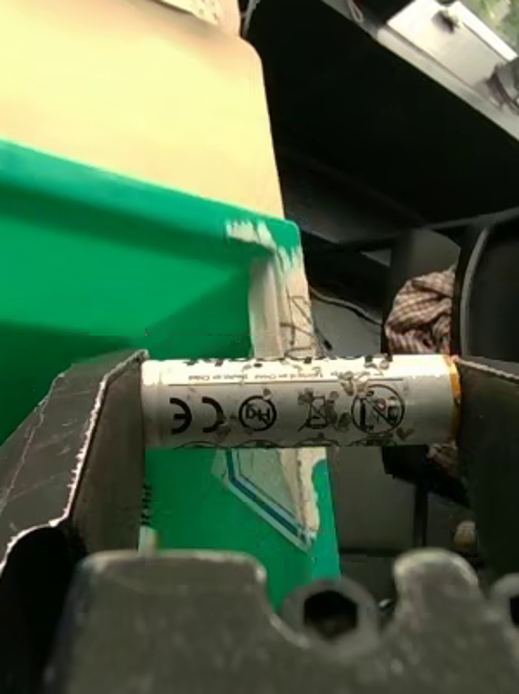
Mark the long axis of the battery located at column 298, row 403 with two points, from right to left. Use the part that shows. column 460, row 399 and column 141, row 407
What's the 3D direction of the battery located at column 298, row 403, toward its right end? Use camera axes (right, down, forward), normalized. (0.99, -0.02, 0.11)
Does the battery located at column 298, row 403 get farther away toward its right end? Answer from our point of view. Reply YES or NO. YES
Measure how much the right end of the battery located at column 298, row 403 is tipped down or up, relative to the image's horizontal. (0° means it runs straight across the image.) Up by 1°
